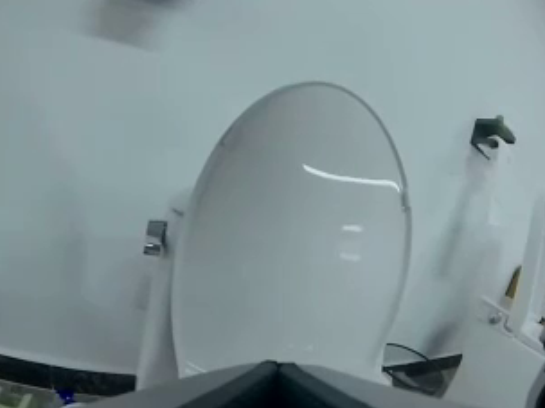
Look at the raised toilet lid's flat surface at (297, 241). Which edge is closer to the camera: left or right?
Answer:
left
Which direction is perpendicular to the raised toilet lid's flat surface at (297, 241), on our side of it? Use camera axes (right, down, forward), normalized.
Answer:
(0.38, 0.00, -0.92)
